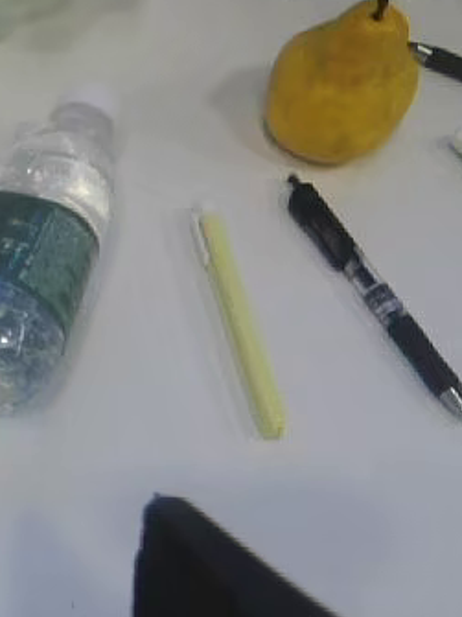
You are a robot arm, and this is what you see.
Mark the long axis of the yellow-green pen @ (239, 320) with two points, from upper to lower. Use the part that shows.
(202, 206) and (278, 437)

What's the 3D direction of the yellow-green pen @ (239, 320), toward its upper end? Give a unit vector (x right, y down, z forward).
[-0.25, -0.83, 0.50]

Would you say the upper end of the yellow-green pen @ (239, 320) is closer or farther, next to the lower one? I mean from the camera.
farther

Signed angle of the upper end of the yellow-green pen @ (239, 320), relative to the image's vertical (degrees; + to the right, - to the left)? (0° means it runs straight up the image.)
-18

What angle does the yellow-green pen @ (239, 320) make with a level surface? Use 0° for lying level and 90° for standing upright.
1 degree

